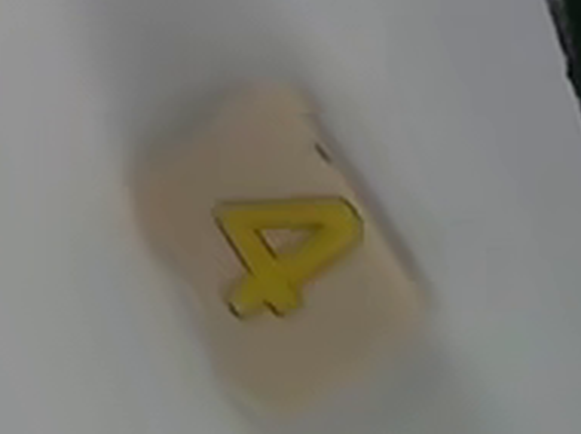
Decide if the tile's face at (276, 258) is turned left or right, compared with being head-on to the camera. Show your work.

Normal (right, down, forward): (0.24, -0.02, -0.97)
Result: Right.

